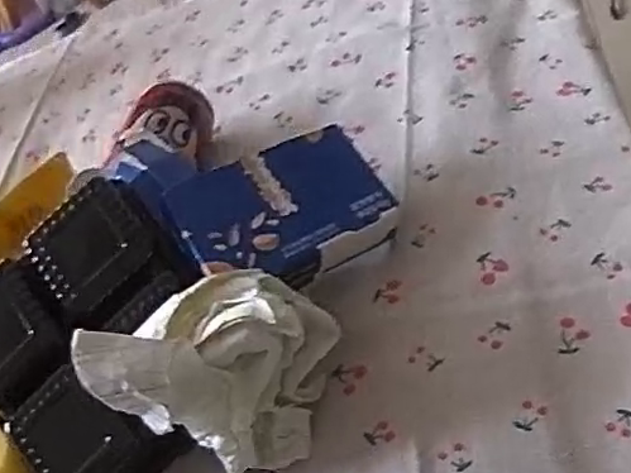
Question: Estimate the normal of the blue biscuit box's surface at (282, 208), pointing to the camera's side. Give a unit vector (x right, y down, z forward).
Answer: x=0.07, y=-0.59, z=-0.81

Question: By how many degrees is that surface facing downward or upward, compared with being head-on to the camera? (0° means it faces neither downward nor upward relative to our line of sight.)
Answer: Up by 38°

